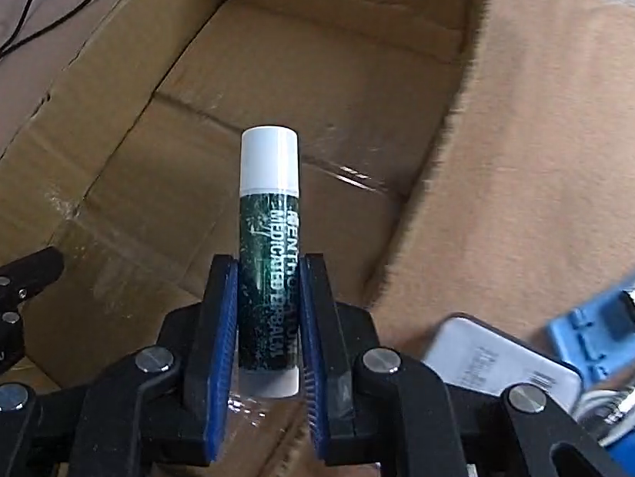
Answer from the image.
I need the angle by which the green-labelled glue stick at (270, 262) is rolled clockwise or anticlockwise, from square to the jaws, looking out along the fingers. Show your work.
Ends: upper (273, 126); lower (267, 398)
Axis, lower to upper (right, down, forward): (-0.01, -0.99, 0.17)
Fingers: (-0.10, -0.43, 0.90)
Result: 1 deg clockwise
